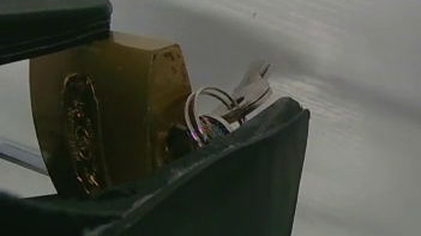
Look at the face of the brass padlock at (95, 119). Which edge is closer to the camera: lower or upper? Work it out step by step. Normal (right, down, forward): [-0.60, 0.30, -0.74]
Result: the upper edge
